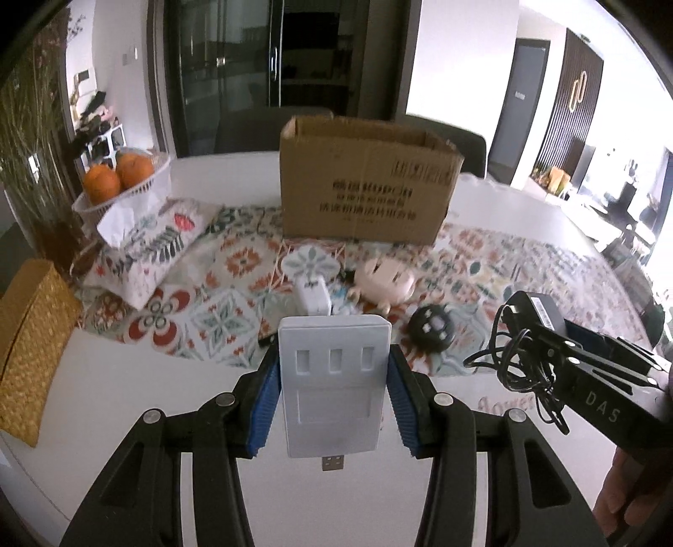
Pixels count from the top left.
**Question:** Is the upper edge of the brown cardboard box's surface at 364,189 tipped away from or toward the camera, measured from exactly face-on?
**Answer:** toward the camera

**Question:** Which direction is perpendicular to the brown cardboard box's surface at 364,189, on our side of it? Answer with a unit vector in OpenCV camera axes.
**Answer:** x=0.01, y=0.72, z=-0.69

